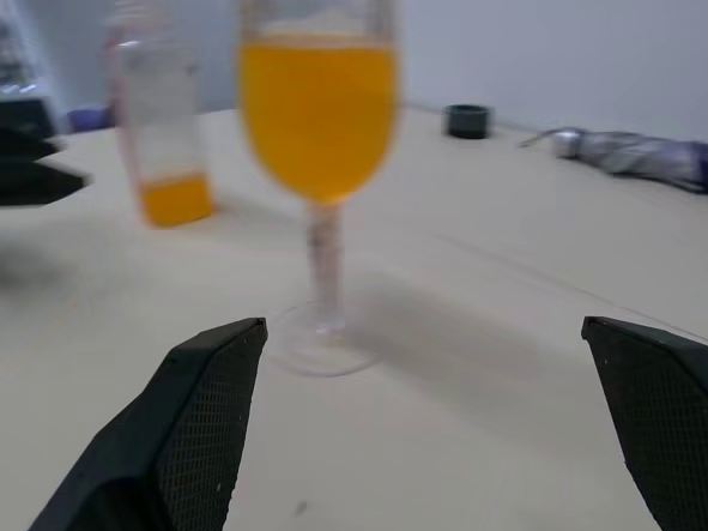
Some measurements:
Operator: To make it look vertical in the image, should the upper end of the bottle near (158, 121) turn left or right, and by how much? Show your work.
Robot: Ends: upper (133, 0); lower (180, 224)
Result: Turn it 12° right.
